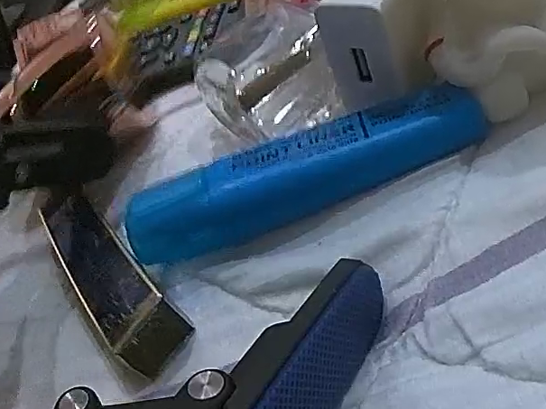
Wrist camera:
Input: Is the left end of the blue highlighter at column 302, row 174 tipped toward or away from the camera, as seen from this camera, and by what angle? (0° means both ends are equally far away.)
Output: 9° away.
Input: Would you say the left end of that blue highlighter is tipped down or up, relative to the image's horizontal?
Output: Down.
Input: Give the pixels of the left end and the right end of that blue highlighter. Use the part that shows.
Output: column 128, row 244 and column 481, row 106
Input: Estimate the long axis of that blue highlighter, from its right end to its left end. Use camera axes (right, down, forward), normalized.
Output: x=-0.91, y=0.35, z=0.21
